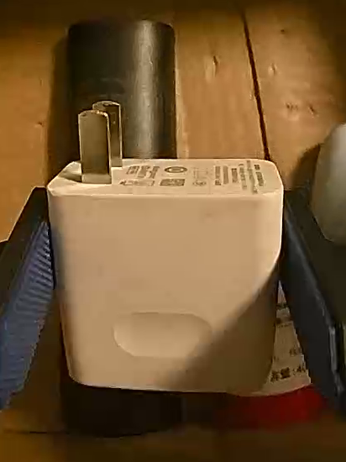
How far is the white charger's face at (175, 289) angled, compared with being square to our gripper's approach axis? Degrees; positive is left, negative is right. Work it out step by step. Normal (right, down, forward): [-0.03, 0.35, -0.94]
Fingers: [-0.02, -0.55, 0.84]
Result: 3
